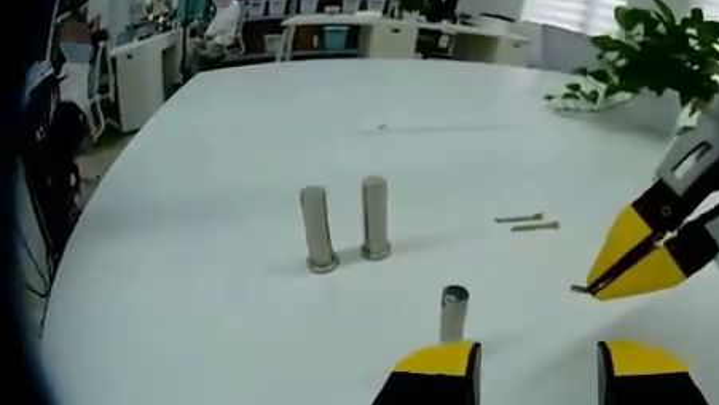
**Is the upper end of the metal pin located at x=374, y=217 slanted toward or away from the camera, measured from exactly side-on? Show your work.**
Ends: upper x=375, y=176; lower x=376, y=259
Axis, lower to upper (right, down, forward): (-0.02, -0.85, -0.53)
Result: toward

